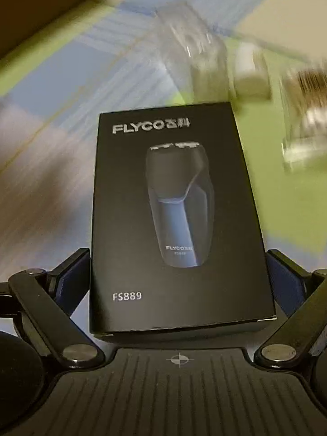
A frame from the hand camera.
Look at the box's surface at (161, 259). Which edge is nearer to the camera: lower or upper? The lower edge
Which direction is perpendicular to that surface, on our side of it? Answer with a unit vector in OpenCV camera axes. [-0.09, -0.46, -0.89]
